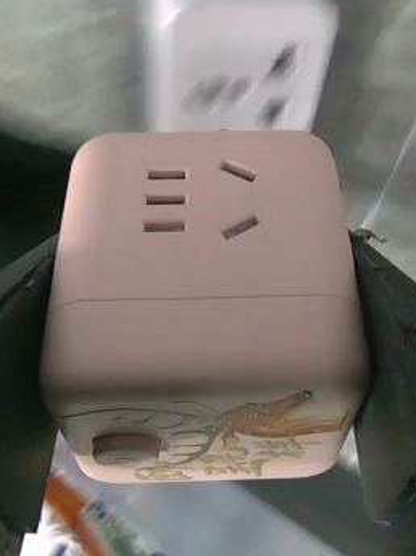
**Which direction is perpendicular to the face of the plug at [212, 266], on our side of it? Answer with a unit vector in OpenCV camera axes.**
[-0.04, -0.49, -0.87]

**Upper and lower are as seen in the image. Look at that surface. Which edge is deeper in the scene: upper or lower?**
The upper edge.

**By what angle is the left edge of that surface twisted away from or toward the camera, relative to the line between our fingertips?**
0 degrees.

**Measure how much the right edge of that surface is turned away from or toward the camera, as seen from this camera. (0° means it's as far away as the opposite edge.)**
2 degrees toward the camera.

